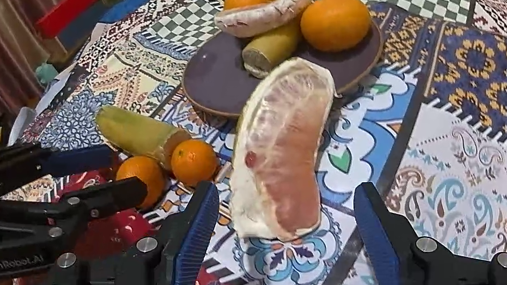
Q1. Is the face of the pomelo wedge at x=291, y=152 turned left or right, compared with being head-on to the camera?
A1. right

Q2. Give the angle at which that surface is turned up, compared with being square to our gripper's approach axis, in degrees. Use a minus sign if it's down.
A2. 34

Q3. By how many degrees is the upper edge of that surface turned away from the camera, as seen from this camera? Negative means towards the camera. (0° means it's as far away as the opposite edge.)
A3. 13

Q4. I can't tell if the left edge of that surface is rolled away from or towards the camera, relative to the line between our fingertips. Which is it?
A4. towards

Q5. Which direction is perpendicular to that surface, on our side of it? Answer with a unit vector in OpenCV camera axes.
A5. [0.09, -0.25, -0.96]

